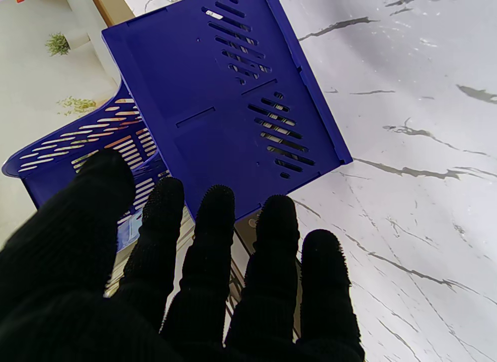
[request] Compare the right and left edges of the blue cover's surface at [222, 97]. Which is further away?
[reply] The right edge.
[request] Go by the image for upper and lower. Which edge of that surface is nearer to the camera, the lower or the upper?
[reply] The lower edge.
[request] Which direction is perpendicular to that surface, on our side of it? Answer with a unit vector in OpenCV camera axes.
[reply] x=0.32, y=-0.07, z=-0.94
